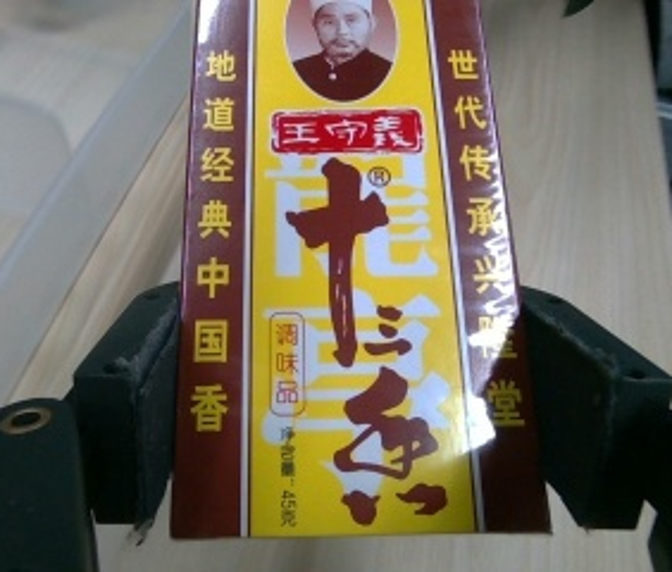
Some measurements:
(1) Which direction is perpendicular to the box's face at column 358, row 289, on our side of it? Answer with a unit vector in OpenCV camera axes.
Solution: (0.05, -0.27, -0.96)
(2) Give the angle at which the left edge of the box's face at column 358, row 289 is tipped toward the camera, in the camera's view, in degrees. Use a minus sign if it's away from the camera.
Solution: 6
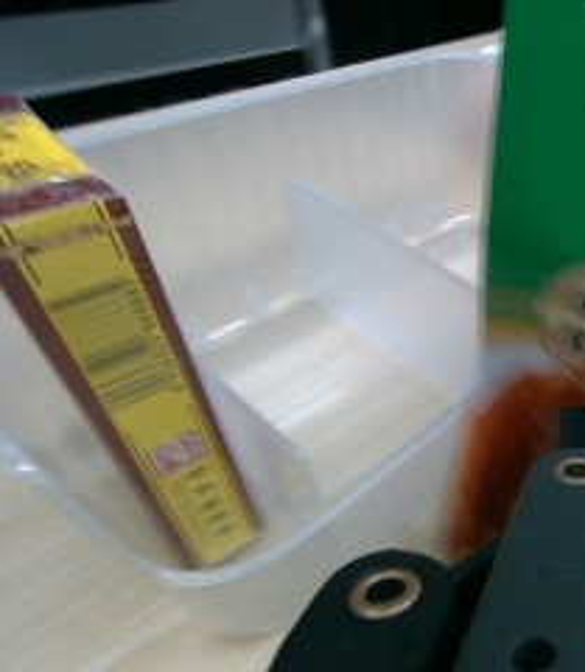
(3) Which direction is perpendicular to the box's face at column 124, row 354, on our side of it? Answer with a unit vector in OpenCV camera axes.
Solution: (0.49, 0.49, -0.72)
